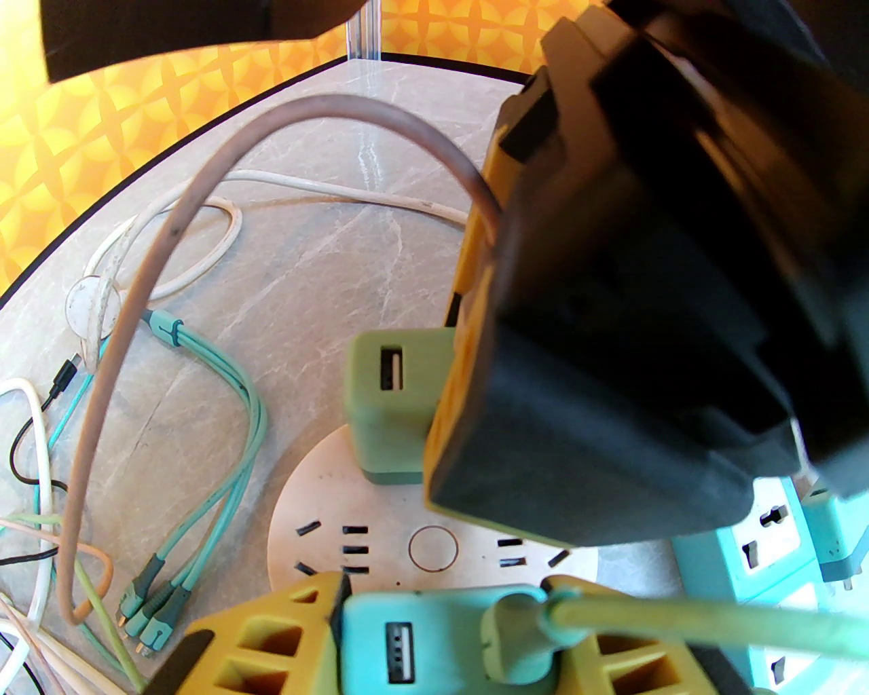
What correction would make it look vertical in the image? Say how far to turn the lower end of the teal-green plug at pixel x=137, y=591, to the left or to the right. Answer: Turn it right by 31°
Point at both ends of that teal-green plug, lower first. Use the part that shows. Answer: x=118, y=625 and x=159, y=556
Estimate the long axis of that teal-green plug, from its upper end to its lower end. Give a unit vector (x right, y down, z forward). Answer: (-0.51, 0.74, -0.44)
